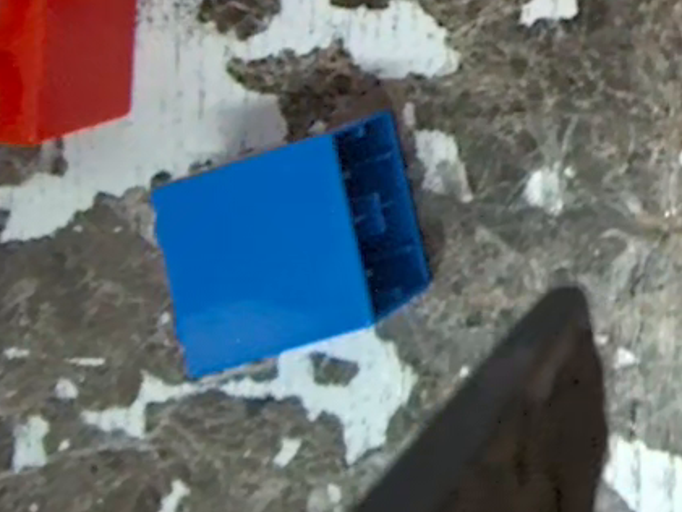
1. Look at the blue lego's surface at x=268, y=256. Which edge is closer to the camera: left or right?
Right.
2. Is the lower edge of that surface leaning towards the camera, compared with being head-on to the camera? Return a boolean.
False
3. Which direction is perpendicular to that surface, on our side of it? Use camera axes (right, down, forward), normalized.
[-0.62, 0.30, -0.73]
